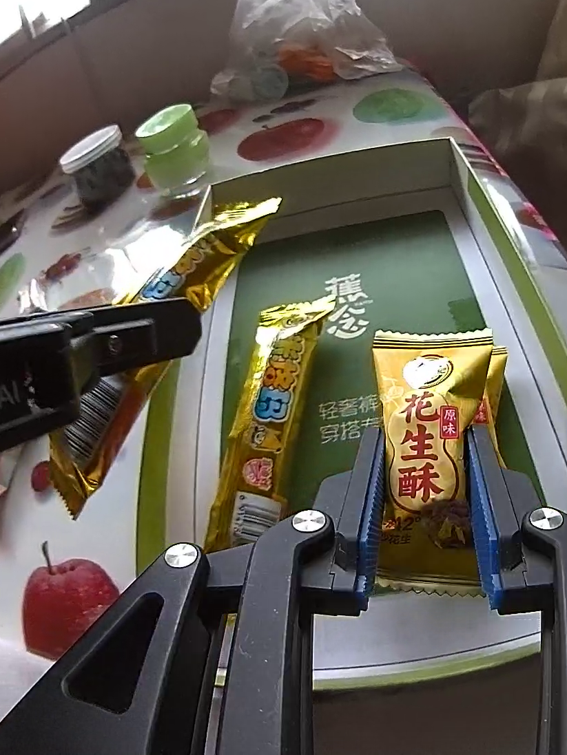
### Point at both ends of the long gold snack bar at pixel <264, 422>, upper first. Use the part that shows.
<303, 285> and <235, 559>

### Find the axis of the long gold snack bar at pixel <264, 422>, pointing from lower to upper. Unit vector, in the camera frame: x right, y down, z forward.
x=0.23, y=-0.83, z=0.51

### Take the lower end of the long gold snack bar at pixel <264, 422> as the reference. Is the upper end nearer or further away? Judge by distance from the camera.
further away

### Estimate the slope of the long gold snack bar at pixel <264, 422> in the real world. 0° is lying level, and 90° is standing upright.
1 deg

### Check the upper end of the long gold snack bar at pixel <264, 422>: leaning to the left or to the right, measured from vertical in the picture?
right

